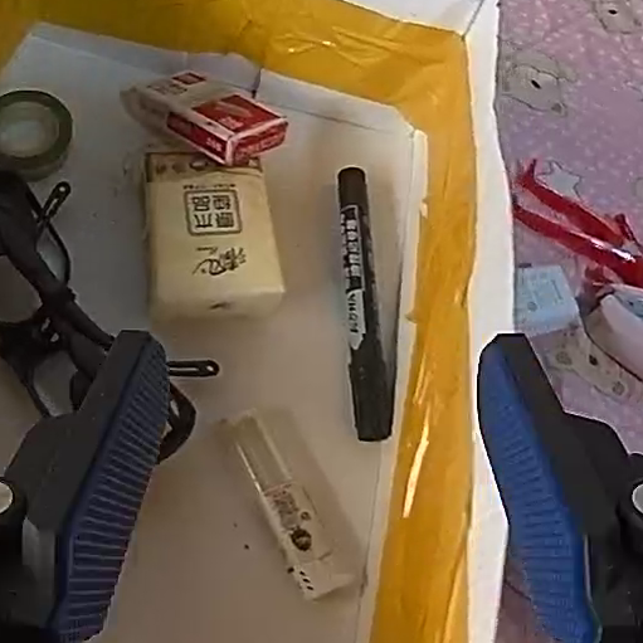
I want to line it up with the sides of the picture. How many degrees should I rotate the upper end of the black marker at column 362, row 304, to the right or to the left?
Turn it 6 degrees right
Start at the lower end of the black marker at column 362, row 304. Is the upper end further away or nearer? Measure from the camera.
Further away
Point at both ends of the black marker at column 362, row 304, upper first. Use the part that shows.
column 348, row 167 and column 375, row 441
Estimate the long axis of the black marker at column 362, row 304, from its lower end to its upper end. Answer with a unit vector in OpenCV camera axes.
x=-0.06, y=-0.92, z=0.39
